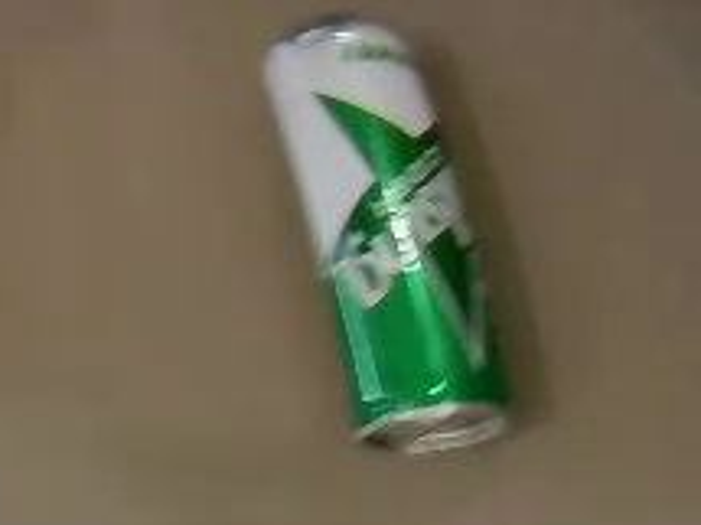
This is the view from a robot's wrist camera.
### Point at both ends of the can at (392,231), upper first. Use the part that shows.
(317,20) and (447,449)

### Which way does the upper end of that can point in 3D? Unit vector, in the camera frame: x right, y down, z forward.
[-0.22, -0.92, 0.31]

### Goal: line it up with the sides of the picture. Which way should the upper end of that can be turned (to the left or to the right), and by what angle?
Turn it right by 17°.

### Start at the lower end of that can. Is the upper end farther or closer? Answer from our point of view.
Farther.

